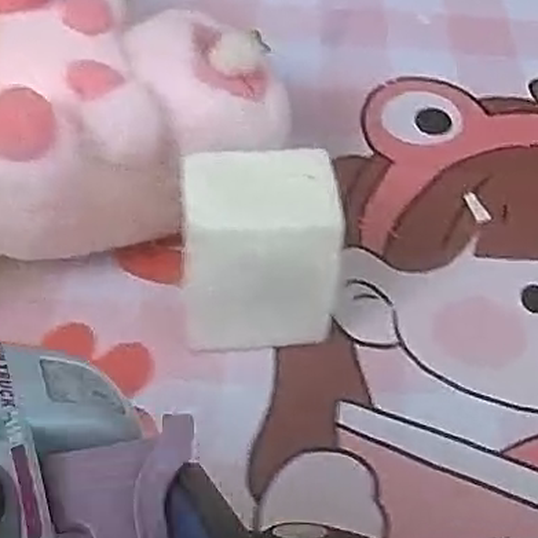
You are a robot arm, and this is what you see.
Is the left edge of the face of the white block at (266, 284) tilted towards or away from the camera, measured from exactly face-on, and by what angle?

Towards the camera by 3°.

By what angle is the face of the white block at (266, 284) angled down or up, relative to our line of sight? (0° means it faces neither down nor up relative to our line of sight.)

Down by 48°.

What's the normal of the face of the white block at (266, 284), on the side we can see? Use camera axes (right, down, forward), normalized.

[0.04, 0.73, -0.68]

